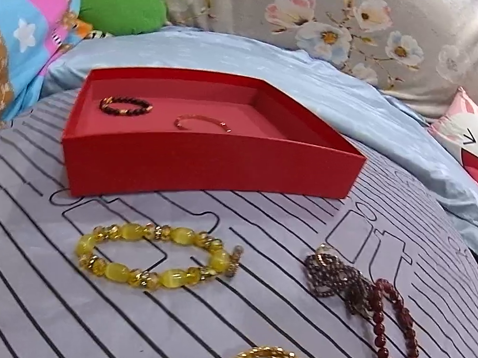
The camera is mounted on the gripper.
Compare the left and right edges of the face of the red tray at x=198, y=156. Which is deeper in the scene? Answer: Right
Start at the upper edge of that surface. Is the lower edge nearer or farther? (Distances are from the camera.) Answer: Farther
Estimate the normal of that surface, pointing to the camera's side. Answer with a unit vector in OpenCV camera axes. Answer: [0.30, 0.59, -0.75]
